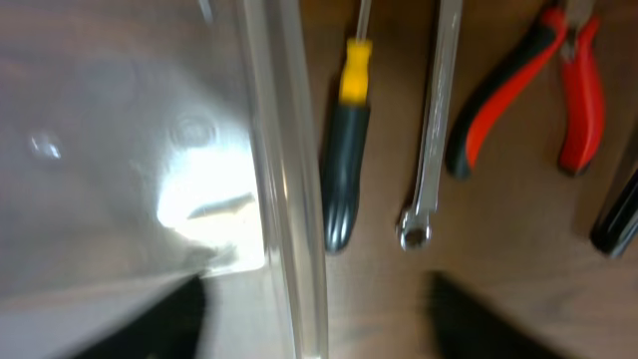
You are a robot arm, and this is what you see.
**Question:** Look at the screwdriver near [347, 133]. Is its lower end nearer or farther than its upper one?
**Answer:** farther

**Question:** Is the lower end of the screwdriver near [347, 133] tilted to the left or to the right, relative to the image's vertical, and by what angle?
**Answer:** 7 degrees left

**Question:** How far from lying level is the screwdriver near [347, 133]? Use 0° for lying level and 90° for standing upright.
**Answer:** 4 degrees

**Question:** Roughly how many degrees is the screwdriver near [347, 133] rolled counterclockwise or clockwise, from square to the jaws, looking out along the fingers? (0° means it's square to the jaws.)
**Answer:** 5 degrees CW

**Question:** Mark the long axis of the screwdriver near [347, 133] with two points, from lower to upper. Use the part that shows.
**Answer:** [333, 253] and [364, 0]

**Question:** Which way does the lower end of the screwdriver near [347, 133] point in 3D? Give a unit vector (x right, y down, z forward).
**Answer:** x=-0.09, y=0.94, z=0.34

